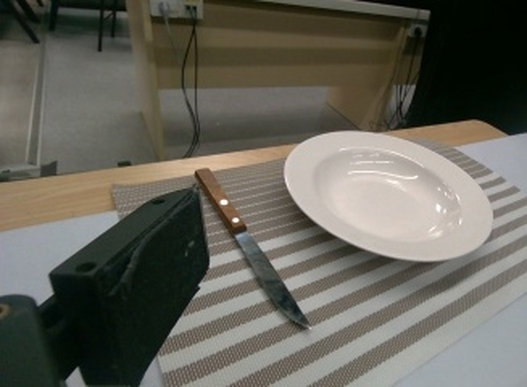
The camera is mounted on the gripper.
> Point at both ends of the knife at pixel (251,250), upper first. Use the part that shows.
(199,168) and (303,331)
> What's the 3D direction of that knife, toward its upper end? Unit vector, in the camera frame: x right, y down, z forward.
[-0.44, -0.58, 0.68]
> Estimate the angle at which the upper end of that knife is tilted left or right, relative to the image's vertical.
Left by 33 degrees
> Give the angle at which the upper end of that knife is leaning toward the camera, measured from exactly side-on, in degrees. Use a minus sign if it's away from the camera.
-40
